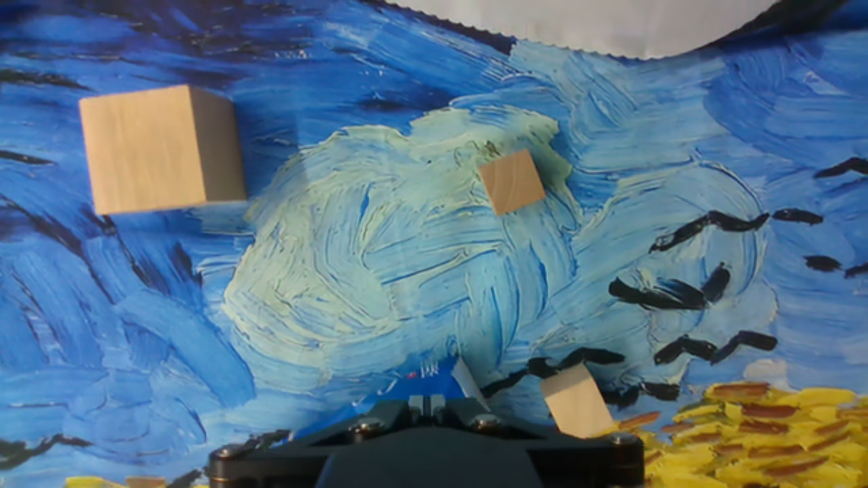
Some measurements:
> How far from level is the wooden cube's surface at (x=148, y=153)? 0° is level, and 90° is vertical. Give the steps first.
Normal (right, down, forward): [-0.05, 0.09, -1.00]
Up: [-0.03, 0.09, -1.00]
Result: 1°.
